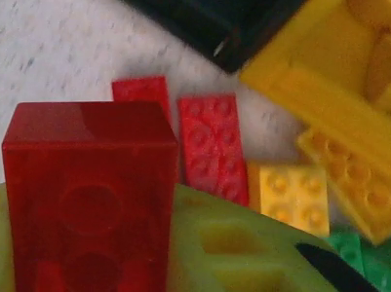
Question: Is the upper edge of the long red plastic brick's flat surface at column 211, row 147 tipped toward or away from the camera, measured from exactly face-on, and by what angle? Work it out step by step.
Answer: Normal (right, down, forward): [0.14, 0.10, -0.98]
Result: 6 degrees toward

